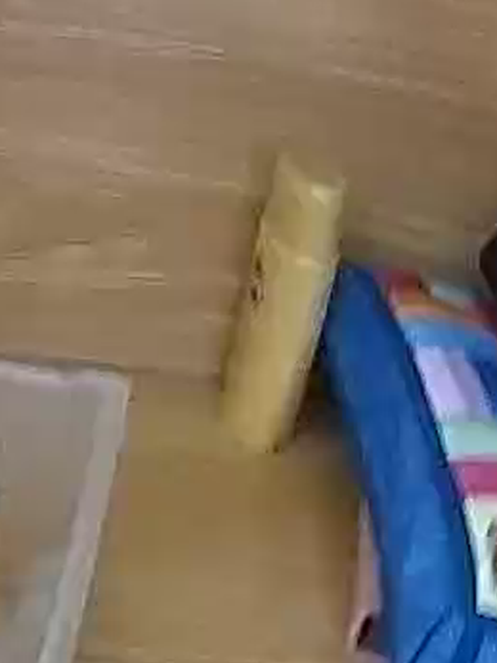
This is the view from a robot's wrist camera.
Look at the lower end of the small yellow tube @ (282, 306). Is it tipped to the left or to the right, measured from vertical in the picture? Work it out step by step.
Ends: lower (245, 451); upper (312, 159)
Result: to the left
